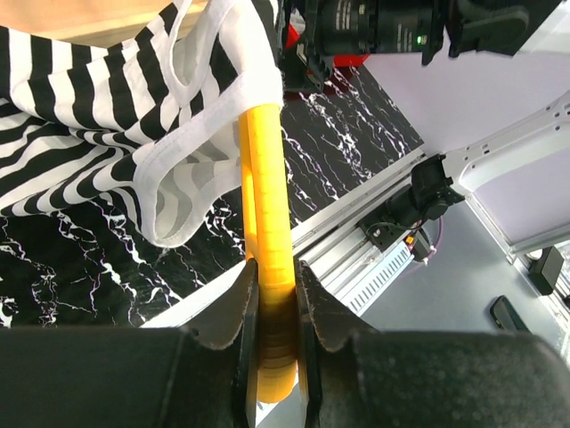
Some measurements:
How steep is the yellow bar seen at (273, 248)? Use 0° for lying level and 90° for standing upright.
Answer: 26°
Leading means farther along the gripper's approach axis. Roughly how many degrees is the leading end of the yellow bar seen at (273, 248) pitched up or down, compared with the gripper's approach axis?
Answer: Up by 44°
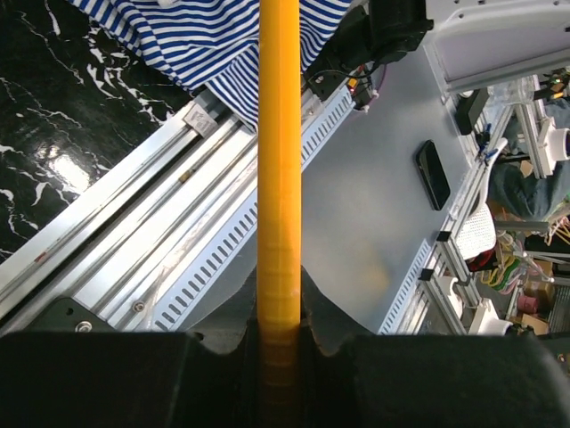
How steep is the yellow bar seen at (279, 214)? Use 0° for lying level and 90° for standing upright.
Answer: 2°
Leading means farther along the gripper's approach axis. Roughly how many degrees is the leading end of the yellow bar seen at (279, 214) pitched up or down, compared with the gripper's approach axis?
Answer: Up by 39°
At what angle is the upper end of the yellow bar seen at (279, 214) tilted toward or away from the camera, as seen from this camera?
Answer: Away by 3°
